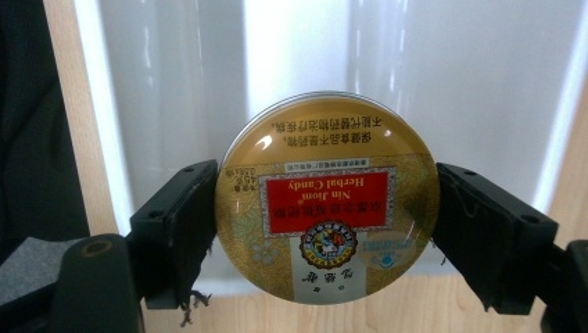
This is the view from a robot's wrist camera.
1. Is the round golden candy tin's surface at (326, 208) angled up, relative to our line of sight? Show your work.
Normal (right, down, forward): x=0.04, y=0.27, z=-0.96
Result: no
